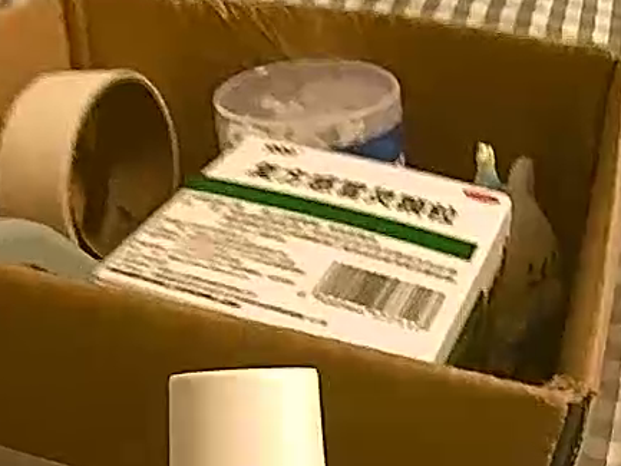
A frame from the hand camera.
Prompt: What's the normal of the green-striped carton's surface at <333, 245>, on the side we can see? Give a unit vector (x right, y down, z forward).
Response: [0.04, -0.84, -0.54]

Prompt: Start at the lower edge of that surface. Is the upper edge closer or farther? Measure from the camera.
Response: Farther

